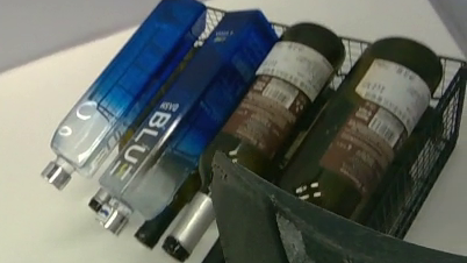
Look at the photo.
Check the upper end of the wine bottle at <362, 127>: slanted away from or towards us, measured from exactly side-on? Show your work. Ends: upper <414, 41>; lower <314, 207>
Axis, lower to upper (right, down, forward): x=0.52, y=-0.78, z=0.35
Result: away from us
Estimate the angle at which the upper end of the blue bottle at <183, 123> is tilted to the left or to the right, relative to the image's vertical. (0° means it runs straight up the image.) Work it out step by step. Ends: upper <264, 14>; lower <105, 227>
Result: 37 degrees to the right
